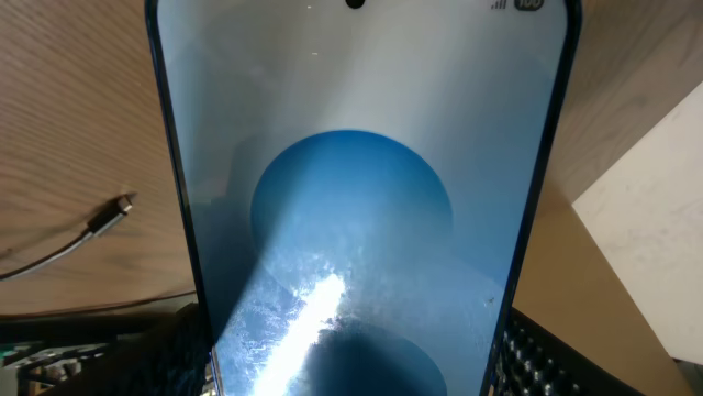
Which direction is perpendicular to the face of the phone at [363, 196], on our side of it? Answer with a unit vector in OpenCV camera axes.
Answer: [-0.08, 0.39, -0.92]
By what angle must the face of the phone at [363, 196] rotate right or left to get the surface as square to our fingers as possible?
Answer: Turn it 4 degrees right
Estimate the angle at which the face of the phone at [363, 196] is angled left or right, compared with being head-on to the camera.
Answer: 3 degrees left
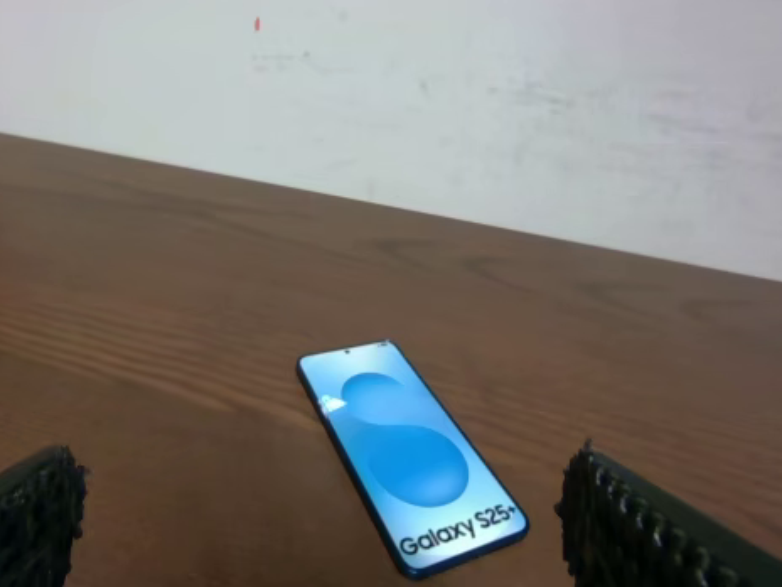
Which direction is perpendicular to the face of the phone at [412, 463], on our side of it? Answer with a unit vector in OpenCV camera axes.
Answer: [0.17, -0.83, -0.54]
